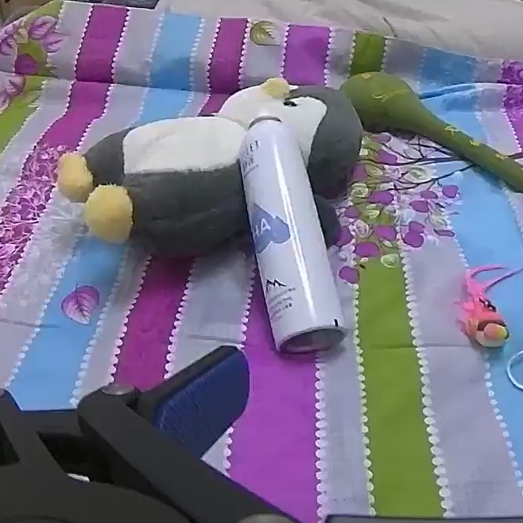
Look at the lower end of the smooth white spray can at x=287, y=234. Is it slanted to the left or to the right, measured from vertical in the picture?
to the right
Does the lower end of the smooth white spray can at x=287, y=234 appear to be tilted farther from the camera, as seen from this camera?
nope
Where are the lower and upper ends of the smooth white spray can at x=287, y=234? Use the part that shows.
x=316, y=354 and x=263, y=112
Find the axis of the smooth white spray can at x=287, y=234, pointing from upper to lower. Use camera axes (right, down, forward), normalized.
(0.17, 0.87, -0.46)
